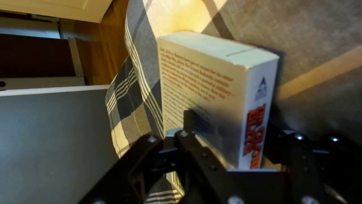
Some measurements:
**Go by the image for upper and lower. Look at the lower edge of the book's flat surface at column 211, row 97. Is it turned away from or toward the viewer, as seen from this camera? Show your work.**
Normal (right, down, forward): (-0.84, 0.29, -0.47)
Result: Away.

